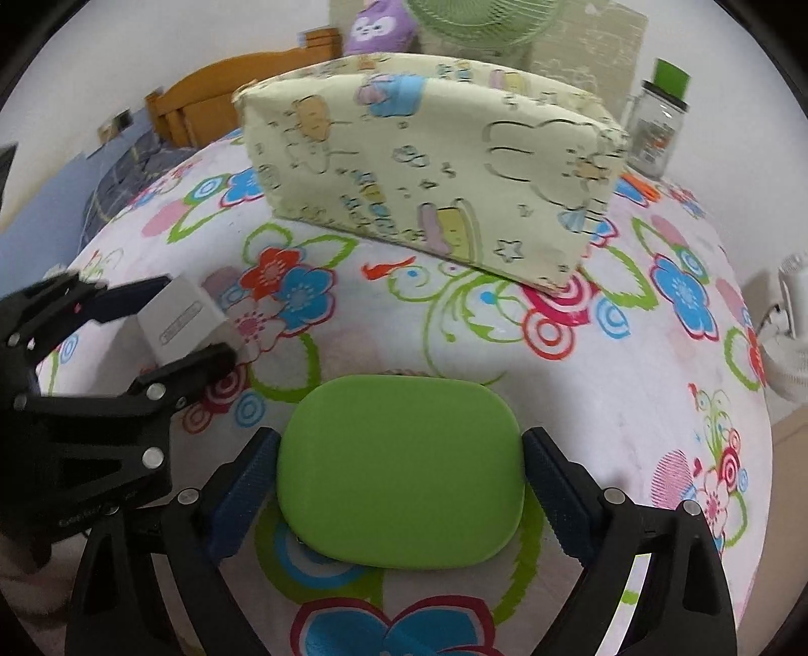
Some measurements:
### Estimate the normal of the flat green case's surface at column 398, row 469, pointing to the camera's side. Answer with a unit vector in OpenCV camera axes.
(0.03, -0.56, -0.83)

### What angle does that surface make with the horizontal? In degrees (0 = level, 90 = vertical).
2°.

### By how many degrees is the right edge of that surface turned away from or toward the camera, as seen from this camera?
Away by 1°.

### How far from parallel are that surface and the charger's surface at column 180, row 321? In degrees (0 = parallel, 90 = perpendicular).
8°.

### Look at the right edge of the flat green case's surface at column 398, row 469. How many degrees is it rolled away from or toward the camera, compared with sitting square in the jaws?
Away by 1°.

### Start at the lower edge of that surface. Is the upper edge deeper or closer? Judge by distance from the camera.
Deeper.

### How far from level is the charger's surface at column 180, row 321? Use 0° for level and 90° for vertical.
9°.

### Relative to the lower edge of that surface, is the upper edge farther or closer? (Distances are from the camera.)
Farther.

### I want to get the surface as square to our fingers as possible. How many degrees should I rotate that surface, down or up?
Turn it down by 41°.

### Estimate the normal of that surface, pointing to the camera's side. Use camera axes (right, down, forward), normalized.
(0.14, -0.49, -0.86)

